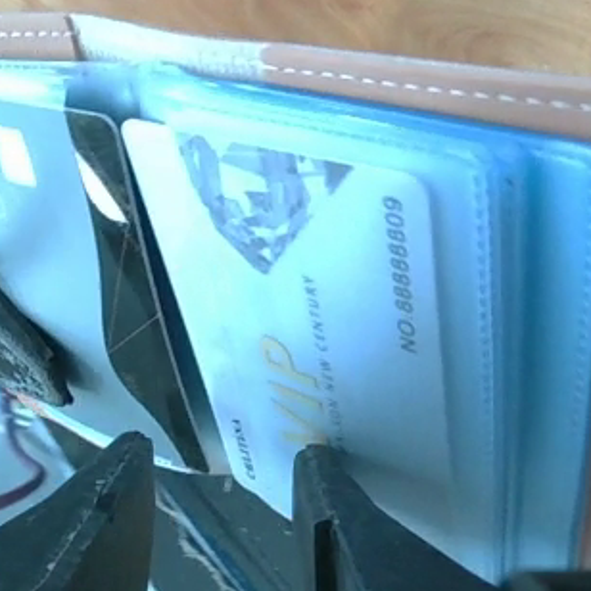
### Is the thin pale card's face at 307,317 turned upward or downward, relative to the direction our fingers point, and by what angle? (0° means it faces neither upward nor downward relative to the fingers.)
up by 10°

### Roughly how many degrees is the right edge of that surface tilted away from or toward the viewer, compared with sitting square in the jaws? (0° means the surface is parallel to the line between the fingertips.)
toward by 37°

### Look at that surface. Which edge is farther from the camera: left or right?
left

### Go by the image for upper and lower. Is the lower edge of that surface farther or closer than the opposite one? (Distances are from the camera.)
farther

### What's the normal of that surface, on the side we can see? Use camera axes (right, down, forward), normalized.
x=-0.58, y=0.48, z=-0.66

